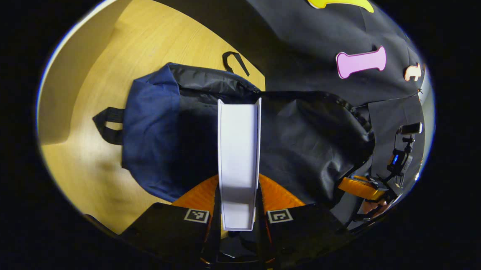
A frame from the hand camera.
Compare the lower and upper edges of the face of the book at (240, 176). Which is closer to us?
The upper edge
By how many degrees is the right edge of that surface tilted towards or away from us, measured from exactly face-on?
0 deg
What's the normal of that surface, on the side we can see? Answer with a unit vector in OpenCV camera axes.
[-0.01, 0.08, -1.00]
